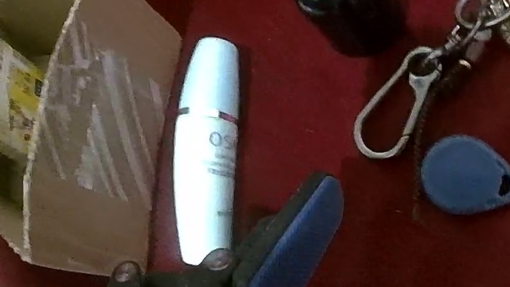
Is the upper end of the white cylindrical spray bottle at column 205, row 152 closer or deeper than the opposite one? Deeper
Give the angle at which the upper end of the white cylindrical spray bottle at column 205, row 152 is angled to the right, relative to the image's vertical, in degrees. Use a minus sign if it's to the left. 3
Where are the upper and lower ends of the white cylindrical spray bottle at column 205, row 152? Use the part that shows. column 219, row 38 and column 207, row 266
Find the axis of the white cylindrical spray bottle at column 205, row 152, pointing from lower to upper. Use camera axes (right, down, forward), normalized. x=0.07, y=-0.98, z=0.19
